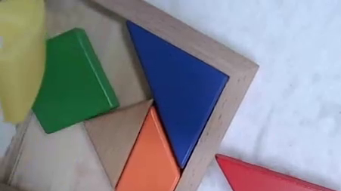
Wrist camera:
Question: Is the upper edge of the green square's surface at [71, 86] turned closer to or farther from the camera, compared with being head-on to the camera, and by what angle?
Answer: 8° closer

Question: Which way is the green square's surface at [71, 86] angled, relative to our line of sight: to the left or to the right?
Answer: left

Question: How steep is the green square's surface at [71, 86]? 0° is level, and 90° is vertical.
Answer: 5°

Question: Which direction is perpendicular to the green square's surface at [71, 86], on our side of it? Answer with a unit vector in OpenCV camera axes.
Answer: (-0.24, 0.12, -0.96)

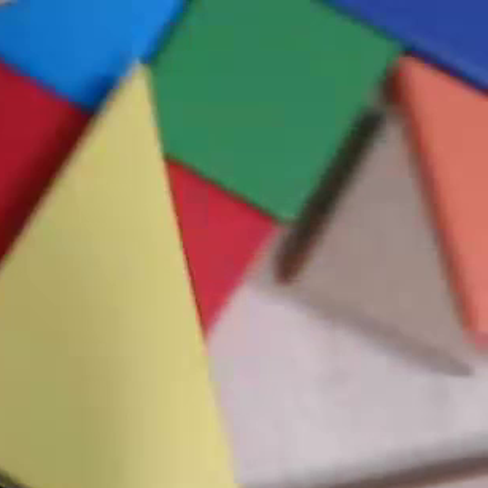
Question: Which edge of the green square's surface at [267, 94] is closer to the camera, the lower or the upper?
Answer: lower

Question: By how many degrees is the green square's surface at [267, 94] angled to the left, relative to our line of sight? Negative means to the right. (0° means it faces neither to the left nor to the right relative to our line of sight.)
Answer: -14

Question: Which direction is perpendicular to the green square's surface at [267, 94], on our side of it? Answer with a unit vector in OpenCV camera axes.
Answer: (0.22, -0.19, -0.96)

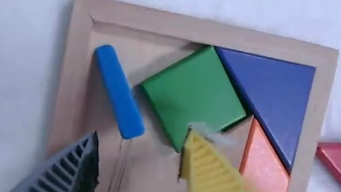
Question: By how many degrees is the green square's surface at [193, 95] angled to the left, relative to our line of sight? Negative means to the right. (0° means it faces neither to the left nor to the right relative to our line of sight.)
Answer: -17

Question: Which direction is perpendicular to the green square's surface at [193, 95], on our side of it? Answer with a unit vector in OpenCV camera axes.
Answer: (0.22, 0.10, -0.97)

